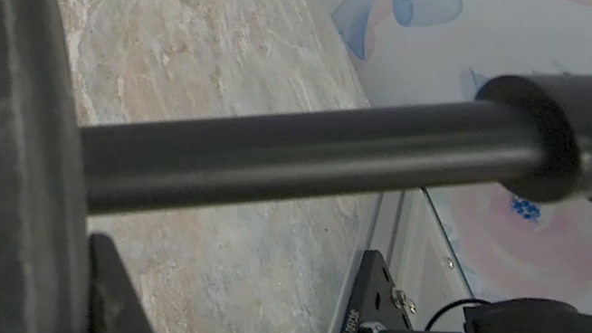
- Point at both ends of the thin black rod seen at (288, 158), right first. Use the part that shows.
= (542, 135) and (84, 177)
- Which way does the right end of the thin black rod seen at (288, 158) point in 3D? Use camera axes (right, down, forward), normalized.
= x=0.86, y=-0.14, z=0.49
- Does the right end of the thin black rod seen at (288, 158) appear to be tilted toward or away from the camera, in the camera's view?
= away
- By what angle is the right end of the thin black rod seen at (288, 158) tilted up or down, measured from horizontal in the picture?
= 5 degrees up
